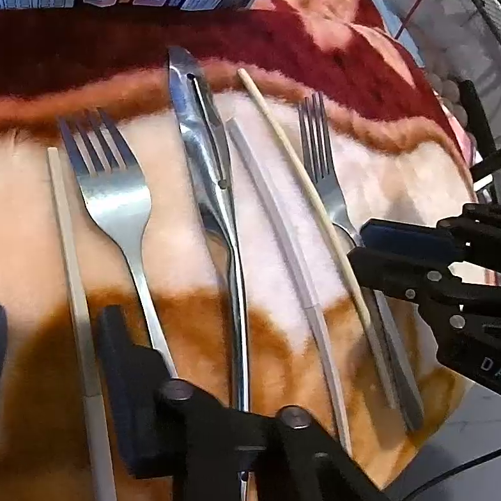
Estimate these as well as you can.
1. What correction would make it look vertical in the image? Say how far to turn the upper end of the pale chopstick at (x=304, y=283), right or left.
Turn it 19° right
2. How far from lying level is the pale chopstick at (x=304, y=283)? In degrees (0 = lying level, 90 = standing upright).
1°
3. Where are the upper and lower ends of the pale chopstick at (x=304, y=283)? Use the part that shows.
(x=230, y=119) and (x=348, y=456)
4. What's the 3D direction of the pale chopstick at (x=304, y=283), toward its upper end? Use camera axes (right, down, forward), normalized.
x=-0.39, y=-0.92, z=0.02
